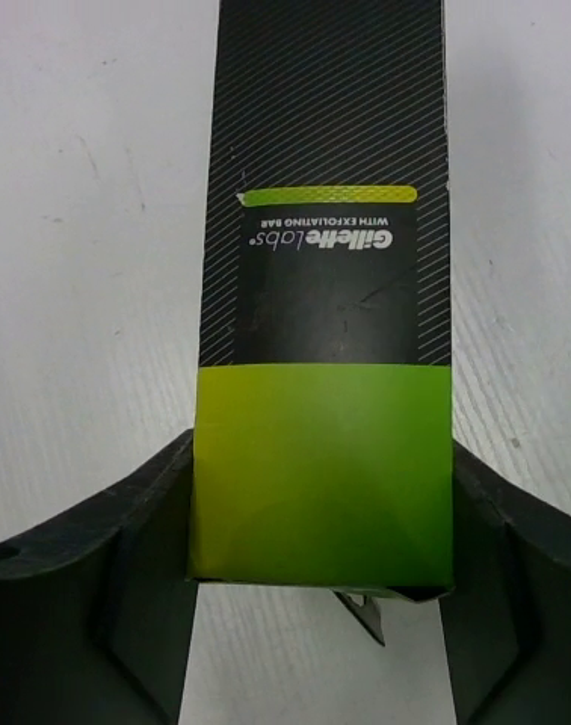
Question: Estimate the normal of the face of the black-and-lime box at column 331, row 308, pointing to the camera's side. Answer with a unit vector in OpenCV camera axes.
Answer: [-0.19, -0.19, -0.96]

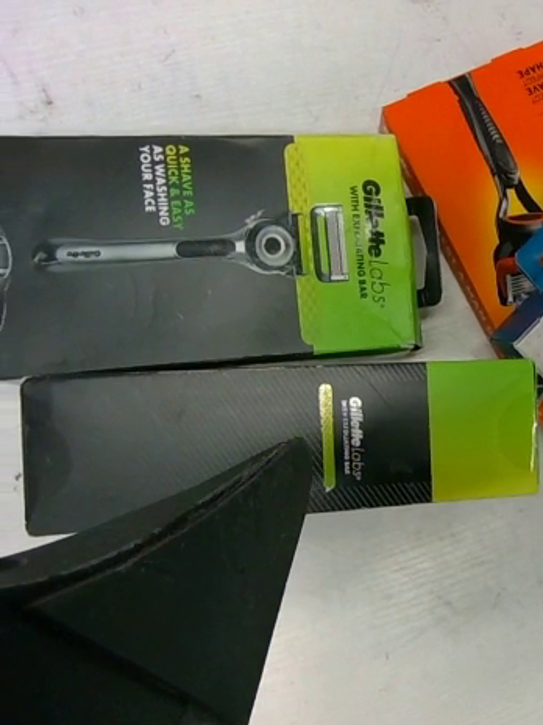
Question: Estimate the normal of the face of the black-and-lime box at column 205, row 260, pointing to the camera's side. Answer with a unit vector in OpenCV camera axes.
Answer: [-0.10, -0.05, -0.99]

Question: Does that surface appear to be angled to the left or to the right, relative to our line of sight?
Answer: Left.

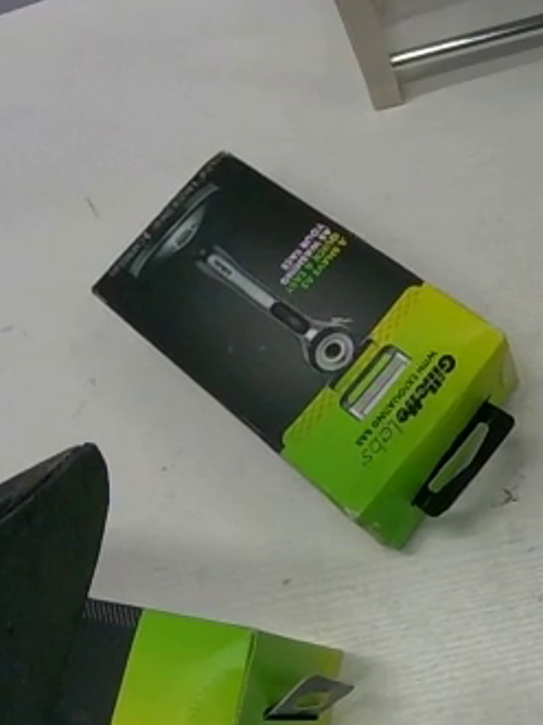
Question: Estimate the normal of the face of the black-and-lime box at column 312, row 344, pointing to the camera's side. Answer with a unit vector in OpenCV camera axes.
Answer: [-0.35, -0.38, -0.86]

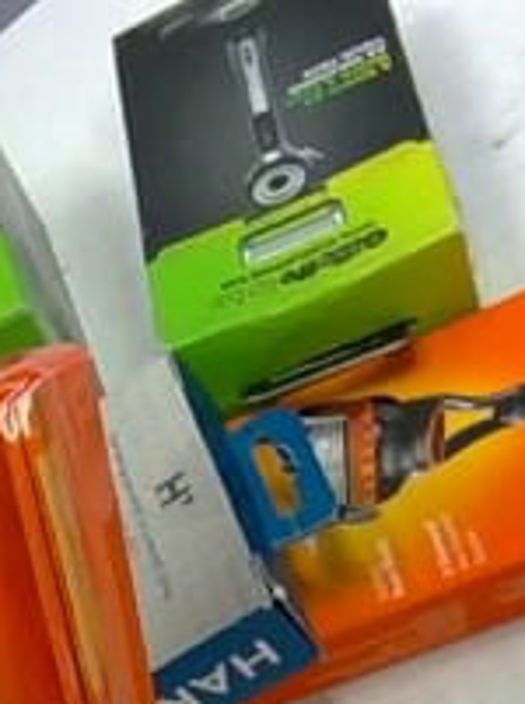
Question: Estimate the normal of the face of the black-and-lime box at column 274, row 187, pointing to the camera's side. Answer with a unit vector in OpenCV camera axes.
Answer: [-0.31, -0.66, -0.68]

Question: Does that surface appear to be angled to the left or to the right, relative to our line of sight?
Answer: Left.

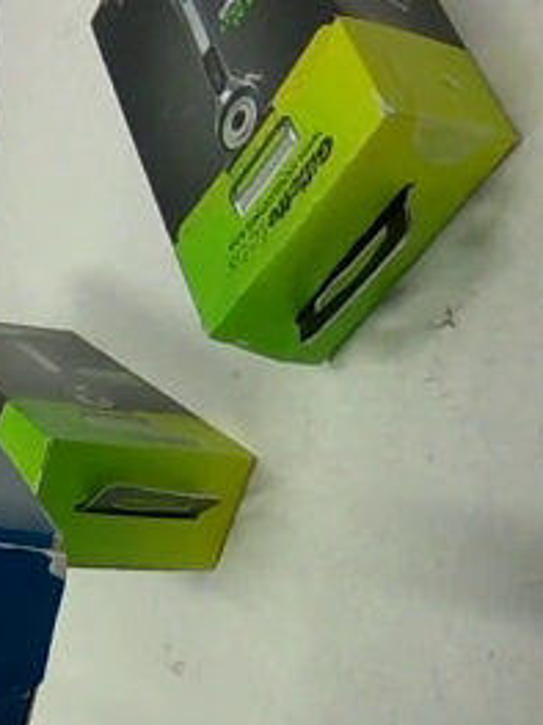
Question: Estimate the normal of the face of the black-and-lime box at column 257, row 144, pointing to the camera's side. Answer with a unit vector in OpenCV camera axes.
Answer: [-0.77, -0.12, -0.63]

